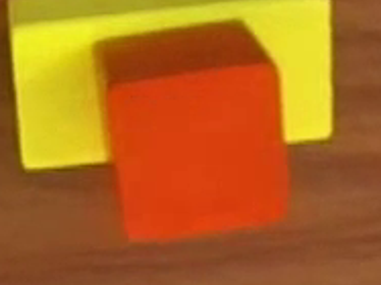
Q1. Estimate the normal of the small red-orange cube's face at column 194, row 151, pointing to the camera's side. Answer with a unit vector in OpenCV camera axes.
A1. [0.08, 0.22, -0.97]

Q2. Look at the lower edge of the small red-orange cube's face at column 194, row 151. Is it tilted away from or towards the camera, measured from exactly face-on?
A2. Away

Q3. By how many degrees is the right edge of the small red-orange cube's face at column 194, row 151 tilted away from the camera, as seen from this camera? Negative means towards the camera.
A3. 5

